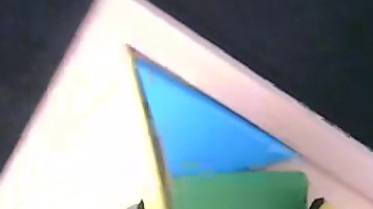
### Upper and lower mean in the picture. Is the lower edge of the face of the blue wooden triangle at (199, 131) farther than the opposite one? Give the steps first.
Normal (right, down, forward): x=0.00, y=0.37, z=-0.93
Result: Yes.

